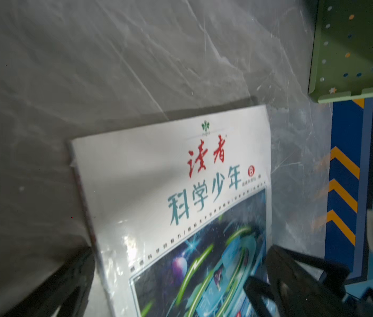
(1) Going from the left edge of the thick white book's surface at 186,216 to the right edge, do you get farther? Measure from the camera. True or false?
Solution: true
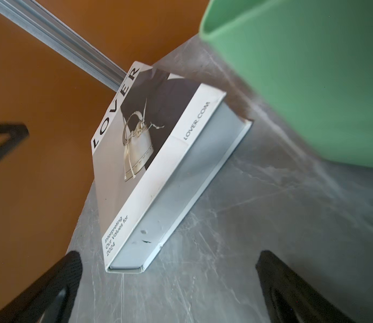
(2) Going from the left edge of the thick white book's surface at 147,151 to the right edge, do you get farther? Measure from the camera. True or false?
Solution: false
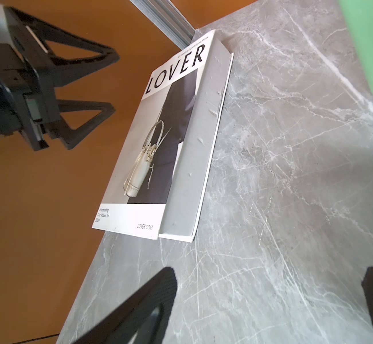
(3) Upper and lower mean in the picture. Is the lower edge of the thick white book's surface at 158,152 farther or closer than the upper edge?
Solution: closer
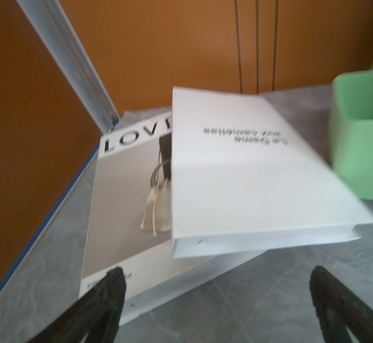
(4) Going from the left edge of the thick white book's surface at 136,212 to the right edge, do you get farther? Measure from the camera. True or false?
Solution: false
